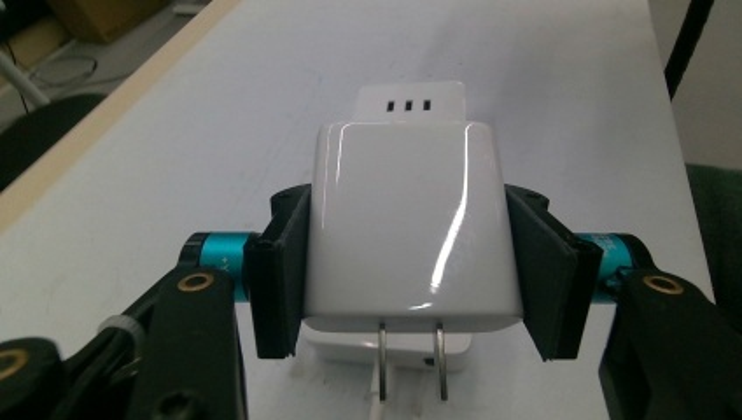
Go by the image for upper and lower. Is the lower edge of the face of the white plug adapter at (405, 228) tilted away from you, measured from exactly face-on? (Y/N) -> N
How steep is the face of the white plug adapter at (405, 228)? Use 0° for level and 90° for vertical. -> 19 degrees
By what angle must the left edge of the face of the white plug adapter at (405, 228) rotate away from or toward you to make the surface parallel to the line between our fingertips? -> turn it 6 degrees toward me
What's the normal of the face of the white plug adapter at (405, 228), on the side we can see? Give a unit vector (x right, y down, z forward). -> [-0.11, -0.33, -0.94]
